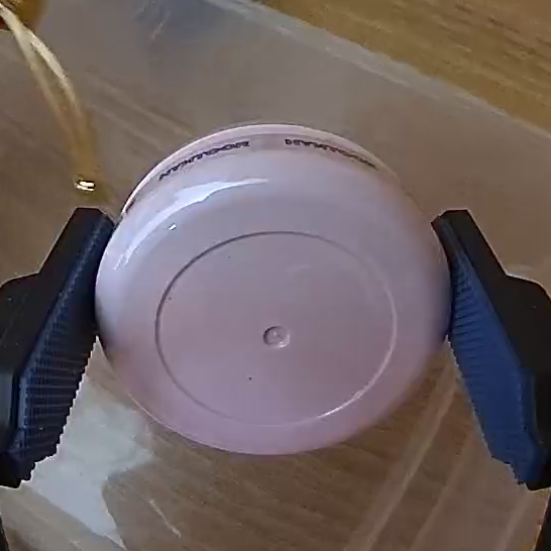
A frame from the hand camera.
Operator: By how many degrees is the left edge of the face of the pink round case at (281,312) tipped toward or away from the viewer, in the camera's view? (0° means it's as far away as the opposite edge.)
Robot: 6 degrees toward
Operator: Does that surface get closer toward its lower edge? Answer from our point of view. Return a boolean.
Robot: false
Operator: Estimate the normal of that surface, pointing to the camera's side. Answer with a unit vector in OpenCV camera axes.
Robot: x=0.08, y=0.44, z=-0.89
